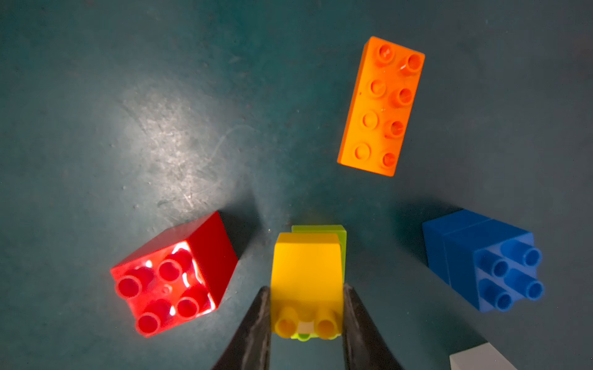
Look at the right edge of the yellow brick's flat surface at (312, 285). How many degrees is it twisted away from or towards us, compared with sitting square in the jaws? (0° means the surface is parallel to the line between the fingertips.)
1° towards us
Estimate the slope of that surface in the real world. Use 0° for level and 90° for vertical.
34°
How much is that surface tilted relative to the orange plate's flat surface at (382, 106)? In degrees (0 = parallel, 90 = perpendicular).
36°
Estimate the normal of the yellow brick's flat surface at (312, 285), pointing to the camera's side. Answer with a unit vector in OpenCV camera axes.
x=-0.02, y=-0.42, z=-0.91
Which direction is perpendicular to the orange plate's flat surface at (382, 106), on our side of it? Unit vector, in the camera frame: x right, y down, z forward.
x=0.09, y=0.18, z=-0.98
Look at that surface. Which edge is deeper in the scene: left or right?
The right edge
